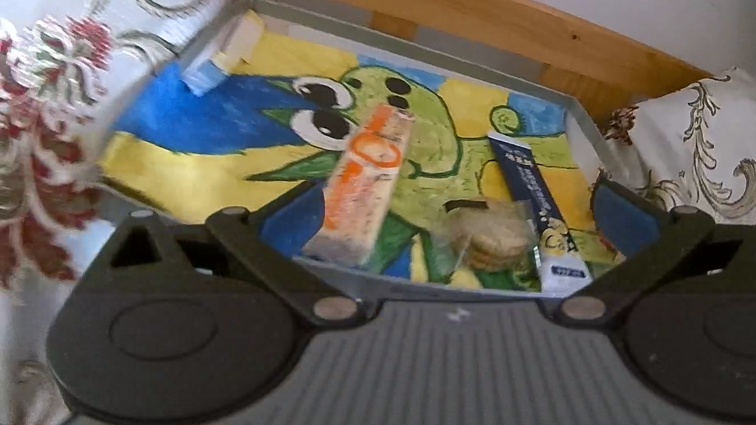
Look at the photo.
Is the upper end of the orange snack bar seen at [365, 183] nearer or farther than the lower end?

Farther

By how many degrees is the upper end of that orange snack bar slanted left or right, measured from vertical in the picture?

Right by 20 degrees

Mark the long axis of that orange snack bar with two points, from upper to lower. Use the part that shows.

[396, 101] and [336, 266]

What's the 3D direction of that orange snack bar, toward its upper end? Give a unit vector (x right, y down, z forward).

[0.23, -0.73, 0.64]

